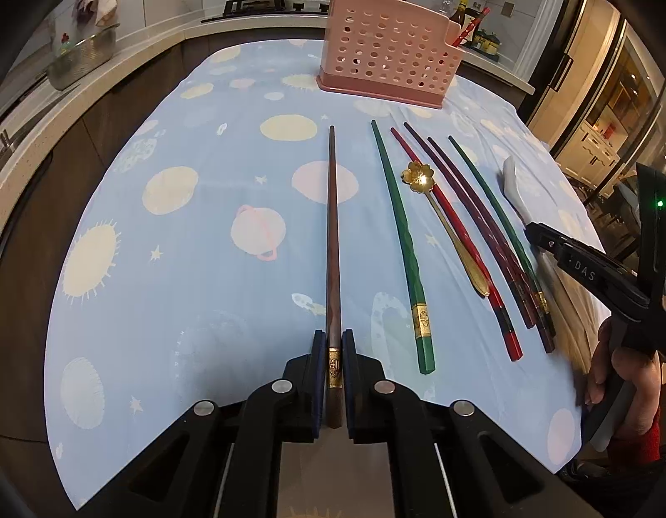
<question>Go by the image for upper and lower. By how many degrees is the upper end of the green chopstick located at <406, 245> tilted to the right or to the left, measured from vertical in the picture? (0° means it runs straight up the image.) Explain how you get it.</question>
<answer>Ends: upper <372, 120>; lower <427, 374>
Result: Left by 12 degrees</answer>
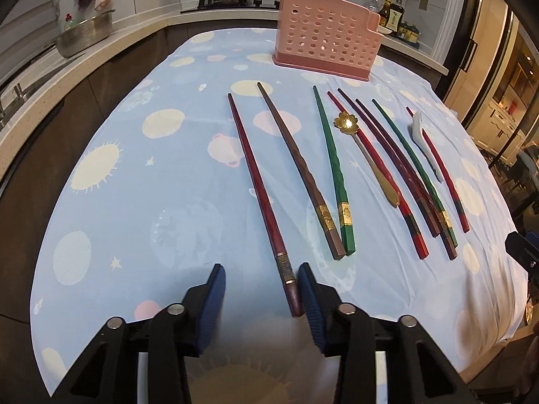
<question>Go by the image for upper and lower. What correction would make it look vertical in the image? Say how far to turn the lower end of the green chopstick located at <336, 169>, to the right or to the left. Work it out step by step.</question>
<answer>Ends: lower <349, 255>; upper <313, 86>
Result: Turn it left by 12 degrees</answer>
